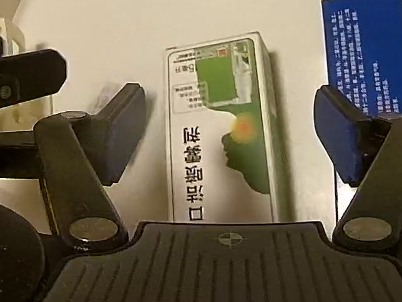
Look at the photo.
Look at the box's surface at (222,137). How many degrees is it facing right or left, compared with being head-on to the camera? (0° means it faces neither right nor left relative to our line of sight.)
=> Left by 17°
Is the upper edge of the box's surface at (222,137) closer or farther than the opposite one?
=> Farther
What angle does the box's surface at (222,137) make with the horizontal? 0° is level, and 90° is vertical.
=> 2°
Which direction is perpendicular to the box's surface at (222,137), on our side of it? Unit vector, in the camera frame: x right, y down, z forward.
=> [-0.32, -0.21, -0.93]
